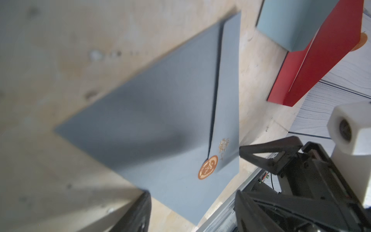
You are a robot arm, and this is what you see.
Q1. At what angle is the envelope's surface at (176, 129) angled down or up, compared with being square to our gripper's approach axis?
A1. 8 degrees down

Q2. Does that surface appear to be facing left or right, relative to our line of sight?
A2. right

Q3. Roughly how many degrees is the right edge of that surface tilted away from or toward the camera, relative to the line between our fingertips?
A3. 40 degrees away

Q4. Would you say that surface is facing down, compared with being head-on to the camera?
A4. yes

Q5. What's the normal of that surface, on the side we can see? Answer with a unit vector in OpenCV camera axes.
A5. (0.62, 0.40, -0.67)

